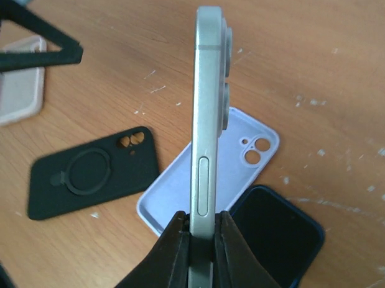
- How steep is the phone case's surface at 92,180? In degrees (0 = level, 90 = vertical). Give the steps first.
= Normal (right, down, forward): (-0.18, -0.40, -0.90)
Up: (-0.19, -0.41, -0.89)
Result: 1 degree
